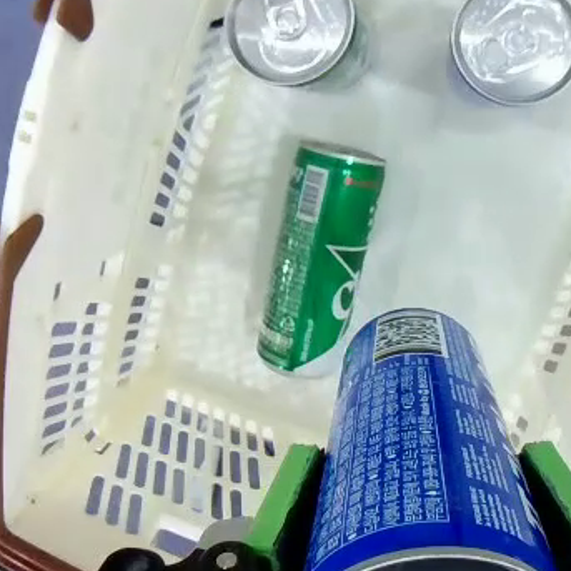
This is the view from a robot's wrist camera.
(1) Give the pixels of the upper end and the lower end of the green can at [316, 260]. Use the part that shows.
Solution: [345, 147] and [290, 373]
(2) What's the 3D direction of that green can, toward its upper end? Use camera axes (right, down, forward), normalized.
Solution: [0.20, -0.93, -0.31]
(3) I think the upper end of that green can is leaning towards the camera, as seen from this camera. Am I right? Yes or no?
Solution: yes
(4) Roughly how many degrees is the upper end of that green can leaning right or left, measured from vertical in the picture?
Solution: 13° right
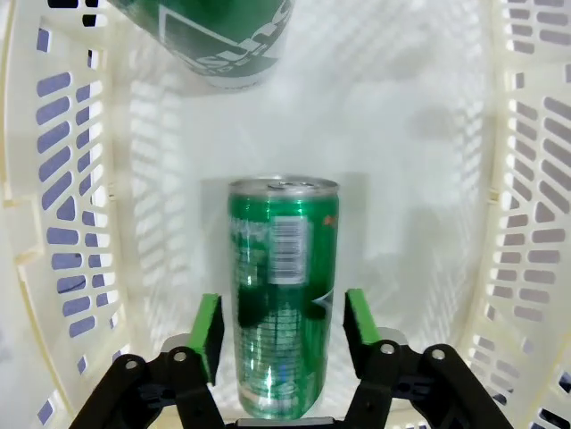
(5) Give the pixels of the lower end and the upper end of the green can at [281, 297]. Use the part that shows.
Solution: [279, 419] and [282, 175]
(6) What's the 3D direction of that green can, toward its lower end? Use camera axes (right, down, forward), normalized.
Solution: [-0.01, 0.99, 0.17]
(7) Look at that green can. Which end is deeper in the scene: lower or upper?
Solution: the lower end
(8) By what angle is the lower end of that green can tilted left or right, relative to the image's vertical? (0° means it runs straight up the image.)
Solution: 1° left
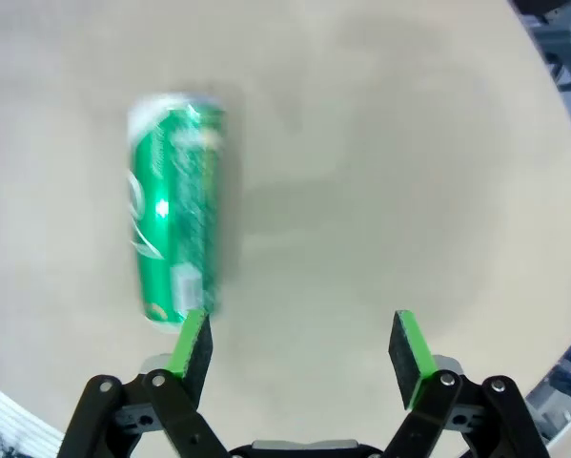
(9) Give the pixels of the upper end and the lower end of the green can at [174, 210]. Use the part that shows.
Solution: [178, 93] and [179, 326]
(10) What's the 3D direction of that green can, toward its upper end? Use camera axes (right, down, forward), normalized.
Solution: [0.07, -0.96, -0.27]
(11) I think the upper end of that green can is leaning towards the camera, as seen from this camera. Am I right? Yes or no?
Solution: yes
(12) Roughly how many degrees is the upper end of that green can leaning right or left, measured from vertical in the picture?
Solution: 0°
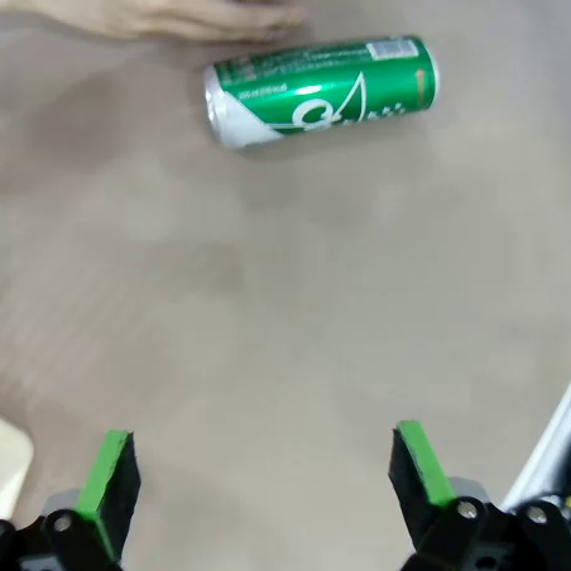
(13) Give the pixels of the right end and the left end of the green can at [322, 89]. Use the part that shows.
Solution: [437, 72] and [208, 115]
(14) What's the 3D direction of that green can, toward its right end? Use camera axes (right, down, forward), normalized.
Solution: [0.96, -0.26, 0.08]
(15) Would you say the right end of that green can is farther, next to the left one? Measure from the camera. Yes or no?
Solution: yes
